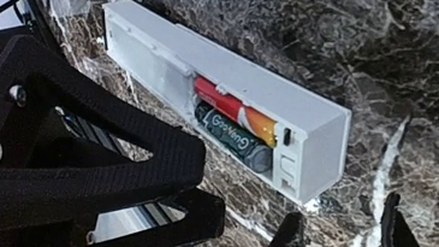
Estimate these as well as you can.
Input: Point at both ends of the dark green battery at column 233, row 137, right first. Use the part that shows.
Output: column 272, row 166 and column 196, row 106
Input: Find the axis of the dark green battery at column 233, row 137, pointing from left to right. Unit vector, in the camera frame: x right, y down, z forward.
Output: [0.57, 0.46, -0.69]
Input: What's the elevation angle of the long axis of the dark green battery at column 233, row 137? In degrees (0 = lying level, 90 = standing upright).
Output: 2 degrees
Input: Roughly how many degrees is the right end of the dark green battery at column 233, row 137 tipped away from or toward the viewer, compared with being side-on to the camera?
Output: toward by 41 degrees
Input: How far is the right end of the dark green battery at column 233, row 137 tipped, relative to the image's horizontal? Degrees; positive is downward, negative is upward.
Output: 39
